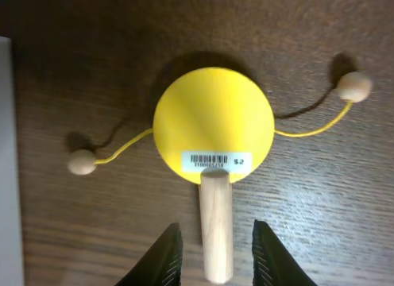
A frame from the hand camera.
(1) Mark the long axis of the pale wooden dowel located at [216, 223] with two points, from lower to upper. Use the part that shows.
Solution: [218, 284] and [215, 169]
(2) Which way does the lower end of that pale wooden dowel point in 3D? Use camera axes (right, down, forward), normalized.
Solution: x=0.04, y=0.95, z=0.30
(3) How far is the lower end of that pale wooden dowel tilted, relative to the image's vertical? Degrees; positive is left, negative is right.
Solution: -1
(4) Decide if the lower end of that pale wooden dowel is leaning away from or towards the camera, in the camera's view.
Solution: Away
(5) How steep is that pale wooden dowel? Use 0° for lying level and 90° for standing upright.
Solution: 4°
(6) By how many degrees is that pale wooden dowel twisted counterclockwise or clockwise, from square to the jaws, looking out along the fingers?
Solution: 2° counterclockwise
